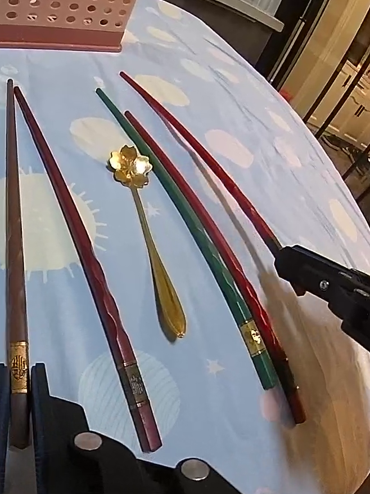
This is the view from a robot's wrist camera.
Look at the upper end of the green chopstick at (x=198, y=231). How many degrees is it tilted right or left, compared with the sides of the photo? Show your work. Ends: upper (x=97, y=89); lower (x=272, y=387)
Result: left by 30°
